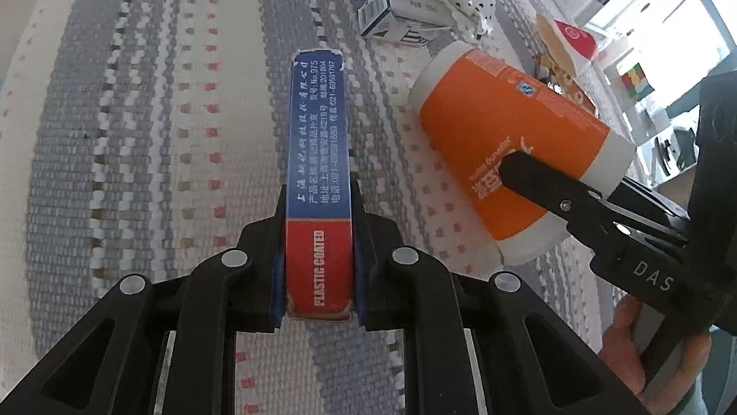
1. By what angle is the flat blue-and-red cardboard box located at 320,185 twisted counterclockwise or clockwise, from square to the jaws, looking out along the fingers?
3° counterclockwise.
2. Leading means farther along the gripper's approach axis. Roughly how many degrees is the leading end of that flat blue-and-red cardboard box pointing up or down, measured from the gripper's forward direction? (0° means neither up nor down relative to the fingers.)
48° up.
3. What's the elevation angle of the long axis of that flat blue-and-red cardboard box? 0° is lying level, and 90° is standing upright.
4°.
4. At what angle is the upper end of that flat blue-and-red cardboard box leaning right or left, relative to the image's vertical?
2° left.
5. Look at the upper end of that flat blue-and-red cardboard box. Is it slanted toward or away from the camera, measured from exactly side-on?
Away from the camera.
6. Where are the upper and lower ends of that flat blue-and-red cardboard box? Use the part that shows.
315,48 and 325,321
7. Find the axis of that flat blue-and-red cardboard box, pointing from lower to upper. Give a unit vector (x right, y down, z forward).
[-0.08, -0.98, 0.16]
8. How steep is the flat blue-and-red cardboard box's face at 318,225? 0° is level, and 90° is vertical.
20°.
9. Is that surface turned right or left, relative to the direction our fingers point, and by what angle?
2° left.
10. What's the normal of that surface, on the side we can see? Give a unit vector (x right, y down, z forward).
[0.12, -0.19, -0.97]
